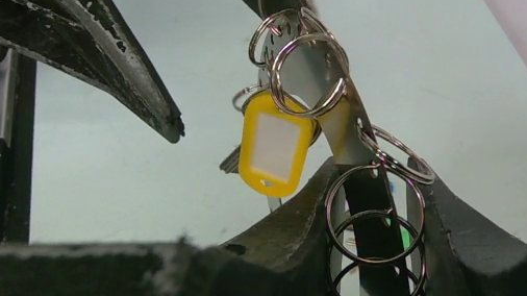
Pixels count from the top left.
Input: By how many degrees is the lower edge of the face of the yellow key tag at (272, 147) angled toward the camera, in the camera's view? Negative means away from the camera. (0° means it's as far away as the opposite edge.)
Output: -38
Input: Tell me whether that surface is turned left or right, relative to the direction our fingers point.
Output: Left.
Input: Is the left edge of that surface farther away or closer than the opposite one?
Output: Farther away.
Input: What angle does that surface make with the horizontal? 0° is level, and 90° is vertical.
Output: 73°.
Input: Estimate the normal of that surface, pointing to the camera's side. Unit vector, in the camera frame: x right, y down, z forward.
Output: [-0.34, 0.58, -0.74]
